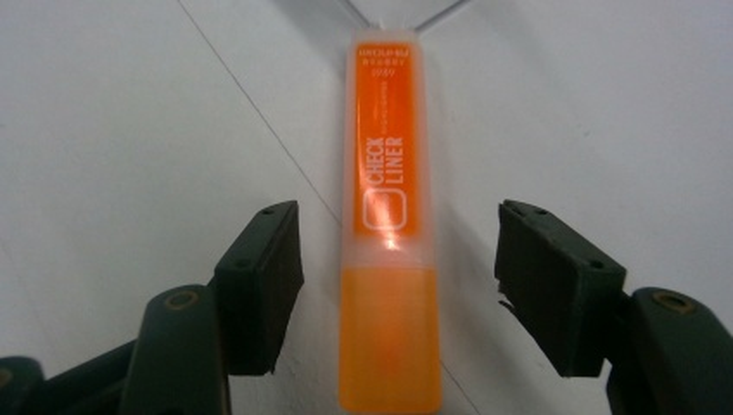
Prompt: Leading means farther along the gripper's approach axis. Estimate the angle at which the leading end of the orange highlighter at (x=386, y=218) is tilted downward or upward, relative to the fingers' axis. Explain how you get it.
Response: Ends: upper (x=379, y=29); lower (x=394, y=412)
Axis, lower to upper (right, down, forward): x=-0.02, y=-0.96, z=0.27
Fingers: x=-0.01, y=-0.31, z=0.95
Result: 56 degrees up

